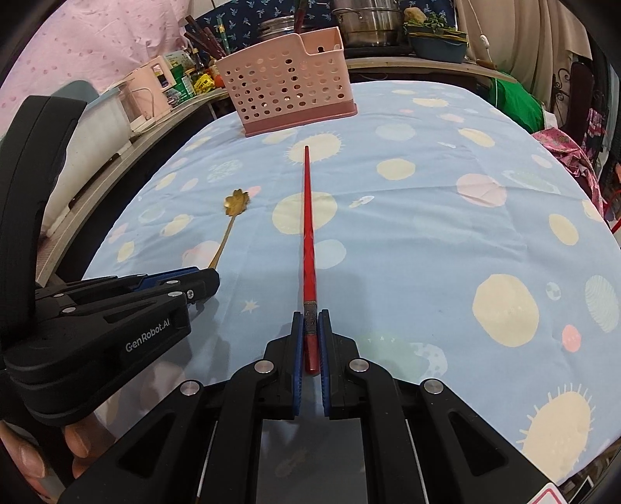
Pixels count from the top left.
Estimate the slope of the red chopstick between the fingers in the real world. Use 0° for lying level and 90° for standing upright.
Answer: 2 degrees
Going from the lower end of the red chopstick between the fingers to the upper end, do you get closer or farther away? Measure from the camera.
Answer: farther away
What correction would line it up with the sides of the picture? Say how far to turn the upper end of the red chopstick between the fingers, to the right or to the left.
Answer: turn it to the right by 2 degrees
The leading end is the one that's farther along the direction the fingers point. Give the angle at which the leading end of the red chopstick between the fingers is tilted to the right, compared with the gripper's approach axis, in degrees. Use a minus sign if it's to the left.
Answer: -2
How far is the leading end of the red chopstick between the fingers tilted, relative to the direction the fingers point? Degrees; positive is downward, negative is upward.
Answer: -35
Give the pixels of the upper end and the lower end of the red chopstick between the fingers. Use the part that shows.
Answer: (306, 145) and (312, 375)
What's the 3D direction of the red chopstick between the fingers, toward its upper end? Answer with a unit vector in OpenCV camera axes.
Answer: [-0.03, -0.74, 0.67]
